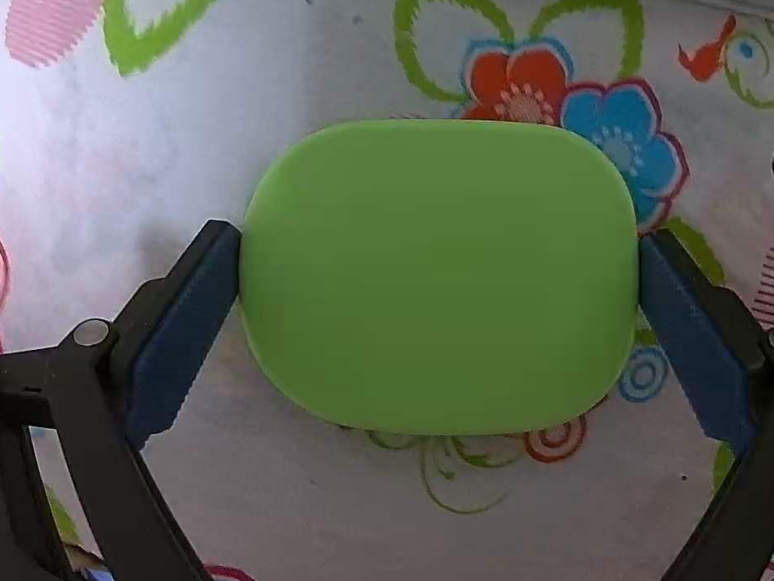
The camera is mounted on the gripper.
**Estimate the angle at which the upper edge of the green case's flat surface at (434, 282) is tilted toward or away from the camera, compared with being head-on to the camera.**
4 deg toward the camera.

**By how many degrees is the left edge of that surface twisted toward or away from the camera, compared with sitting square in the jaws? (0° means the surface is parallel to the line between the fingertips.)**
1 deg away from the camera.

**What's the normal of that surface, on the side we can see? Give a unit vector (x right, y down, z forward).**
(-0.11, 0.08, -0.99)

